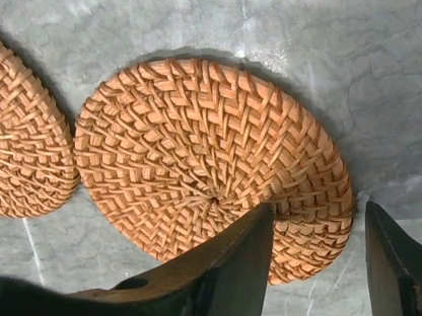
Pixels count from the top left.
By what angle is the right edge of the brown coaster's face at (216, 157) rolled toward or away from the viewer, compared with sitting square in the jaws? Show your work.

Normal (right, down, forward): [-0.38, 0.55, -0.75]
Line between the fingertips: [0.95, 0.00, -0.30]
Result: 8° toward

